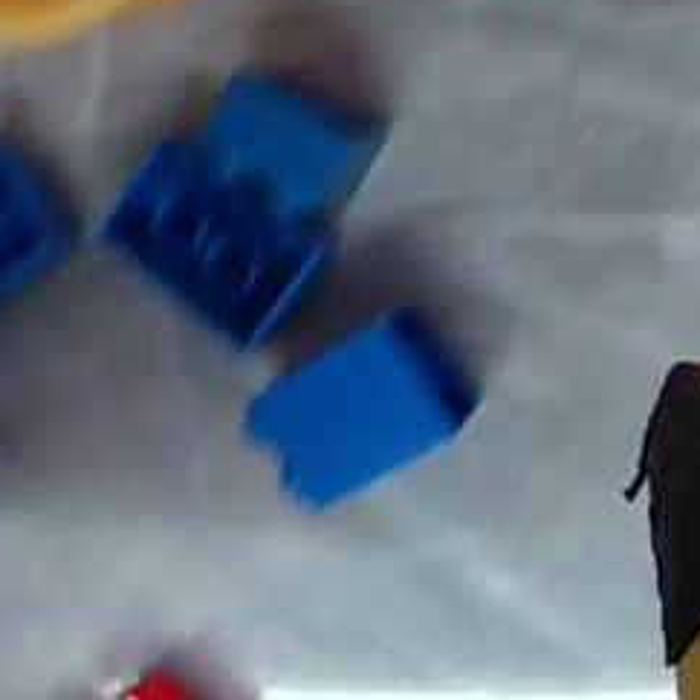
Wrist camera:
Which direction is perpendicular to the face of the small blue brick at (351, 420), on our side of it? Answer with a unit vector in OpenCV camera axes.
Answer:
[-0.26, 0.18, -0.95]
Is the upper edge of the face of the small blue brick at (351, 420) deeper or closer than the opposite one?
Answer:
Closer.
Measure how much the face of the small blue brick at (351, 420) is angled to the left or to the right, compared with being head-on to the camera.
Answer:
Left by 15°.
